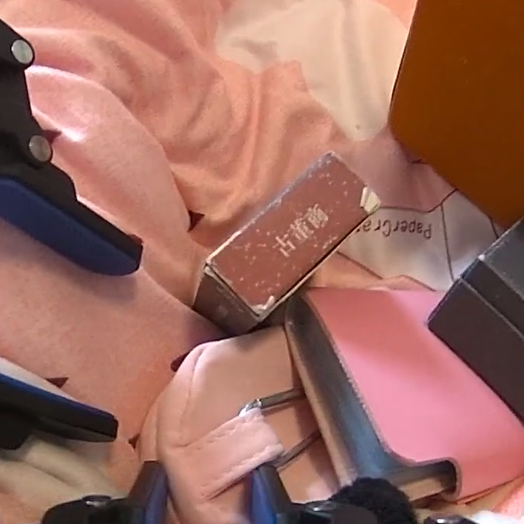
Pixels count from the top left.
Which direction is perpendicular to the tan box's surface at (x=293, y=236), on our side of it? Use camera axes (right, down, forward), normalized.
x=0.14, y=-0.28, z=-0.95
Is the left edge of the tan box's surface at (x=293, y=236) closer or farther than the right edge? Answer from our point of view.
closer
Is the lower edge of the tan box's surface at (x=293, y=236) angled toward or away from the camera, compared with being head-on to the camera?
toward the camera
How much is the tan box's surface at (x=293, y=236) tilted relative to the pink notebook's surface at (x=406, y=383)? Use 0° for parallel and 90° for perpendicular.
33°
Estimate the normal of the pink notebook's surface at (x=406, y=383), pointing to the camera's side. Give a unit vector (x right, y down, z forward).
x=0.33, y=-0.71, z=-0.62
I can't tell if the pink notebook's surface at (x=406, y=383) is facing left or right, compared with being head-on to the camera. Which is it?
right
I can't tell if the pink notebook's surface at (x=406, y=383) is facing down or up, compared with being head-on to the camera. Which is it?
up
